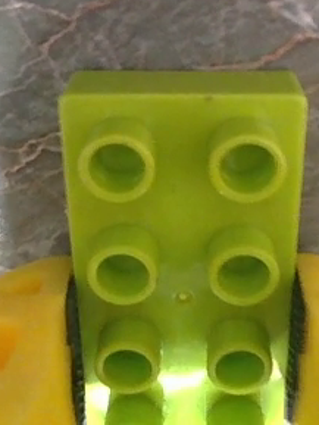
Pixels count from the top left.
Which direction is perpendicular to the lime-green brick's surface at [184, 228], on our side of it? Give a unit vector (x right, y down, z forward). x=-0.03, y=0.55, z=-0.84
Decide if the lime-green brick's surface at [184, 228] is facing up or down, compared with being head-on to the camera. Down
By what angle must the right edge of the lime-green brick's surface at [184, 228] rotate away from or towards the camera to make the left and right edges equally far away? 0 deg
